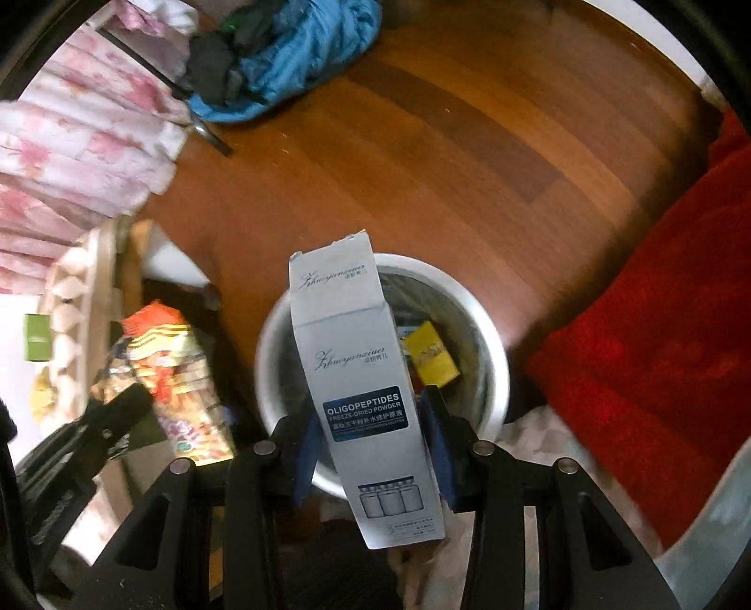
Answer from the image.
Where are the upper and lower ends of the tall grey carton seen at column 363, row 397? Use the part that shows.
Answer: column 323, row 239 and column 408, row 549
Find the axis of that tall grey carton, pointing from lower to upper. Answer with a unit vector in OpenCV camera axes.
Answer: [-0.25, -0.96, 0.09]
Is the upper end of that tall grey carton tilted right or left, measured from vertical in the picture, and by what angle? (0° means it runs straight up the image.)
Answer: 15° left.
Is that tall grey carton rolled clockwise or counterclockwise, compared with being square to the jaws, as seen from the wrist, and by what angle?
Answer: 15° counterclockwise.
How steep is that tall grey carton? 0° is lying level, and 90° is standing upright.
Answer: 5°.
